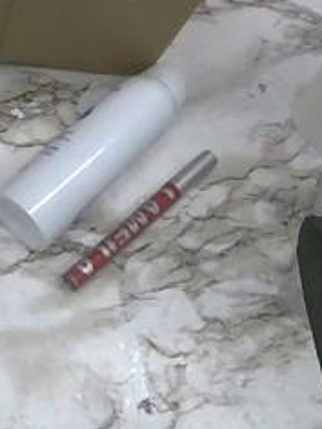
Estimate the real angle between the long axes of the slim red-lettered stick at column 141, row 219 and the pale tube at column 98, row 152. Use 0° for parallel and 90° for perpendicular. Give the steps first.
Ends: right column 214, row 154; left column 67, row 286
Axis, left to right (right, down, forward): (0.65, -0.59, 0.47)
Other ends: right column 186, row 73; left column 10, row 231
Other axis, left to right: (0.61, -0.63, 0.49)
Result: 3 deg
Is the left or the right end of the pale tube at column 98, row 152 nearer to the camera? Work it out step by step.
Ends: right column 186, row 73; left column 10, row 231
Axis, left to right (right, down, forward): (0.61, -0.63, 0.49)
Result: left
